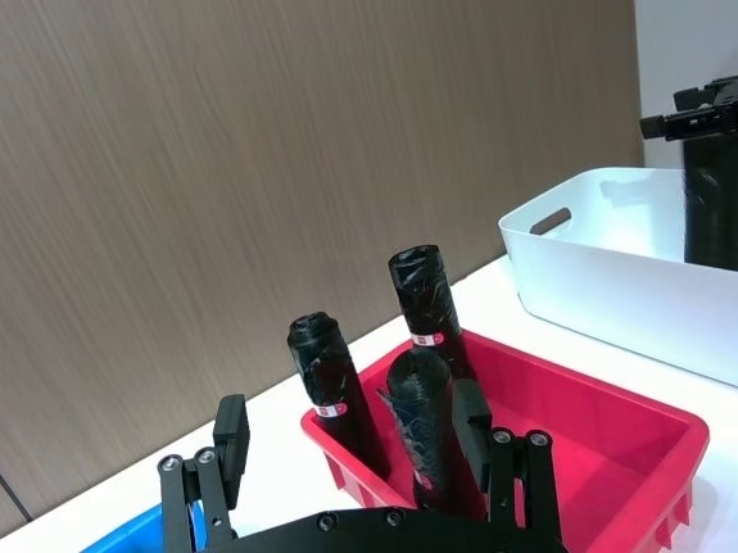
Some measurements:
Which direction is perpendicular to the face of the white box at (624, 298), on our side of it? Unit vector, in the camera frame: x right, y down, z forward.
x=-0.78, y=0.51, z=-0.36
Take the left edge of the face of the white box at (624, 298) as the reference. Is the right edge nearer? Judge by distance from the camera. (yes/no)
Yes
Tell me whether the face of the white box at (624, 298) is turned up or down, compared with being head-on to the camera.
Down
